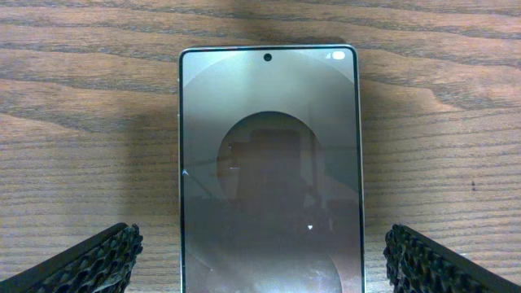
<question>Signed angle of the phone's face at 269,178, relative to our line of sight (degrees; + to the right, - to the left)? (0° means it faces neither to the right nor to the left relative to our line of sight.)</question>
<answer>3</answer>
